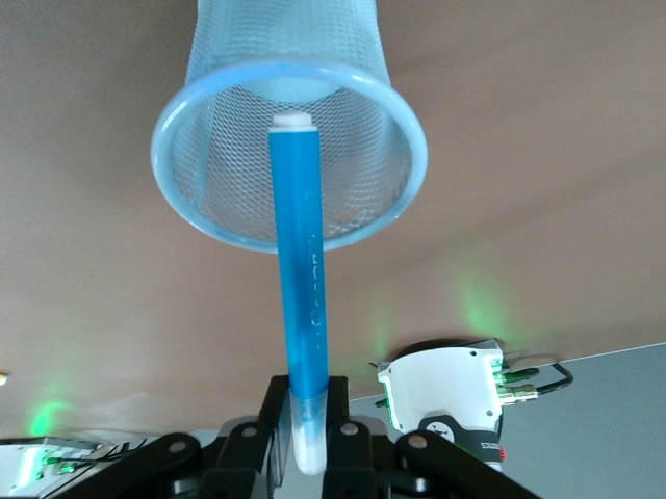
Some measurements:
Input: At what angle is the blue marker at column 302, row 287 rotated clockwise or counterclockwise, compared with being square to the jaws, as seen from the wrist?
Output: 0 degrees
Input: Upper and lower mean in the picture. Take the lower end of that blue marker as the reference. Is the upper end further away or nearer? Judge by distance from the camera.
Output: Nearer
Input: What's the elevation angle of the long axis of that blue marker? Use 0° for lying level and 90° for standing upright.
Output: 38 degrees
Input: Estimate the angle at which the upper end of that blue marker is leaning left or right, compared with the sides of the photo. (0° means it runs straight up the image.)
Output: 3 degrees left
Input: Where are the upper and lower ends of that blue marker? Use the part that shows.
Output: column 294, row 112 and column 311, row 475
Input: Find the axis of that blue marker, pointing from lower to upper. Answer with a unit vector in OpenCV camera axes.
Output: (-0.02, -0.95, -0.32)
